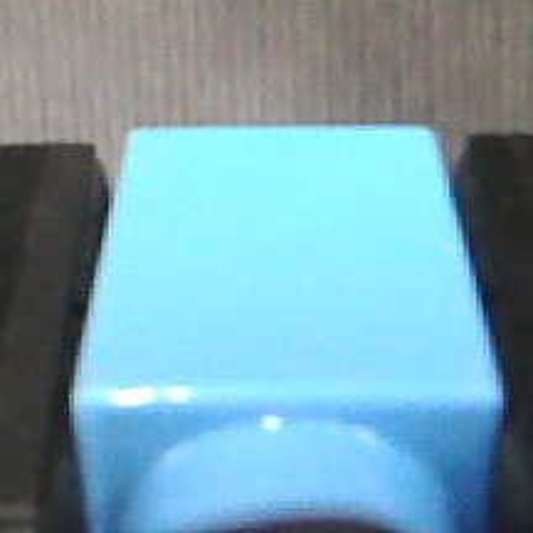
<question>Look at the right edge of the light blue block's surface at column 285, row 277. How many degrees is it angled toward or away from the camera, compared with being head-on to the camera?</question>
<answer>Away by 2 degrees</answer>
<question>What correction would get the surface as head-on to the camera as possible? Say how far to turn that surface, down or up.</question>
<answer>Turn it down by 52 degrees</answer>
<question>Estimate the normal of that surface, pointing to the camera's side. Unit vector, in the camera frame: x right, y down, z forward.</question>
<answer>(0.01, -0.80, -0.61)</answer>
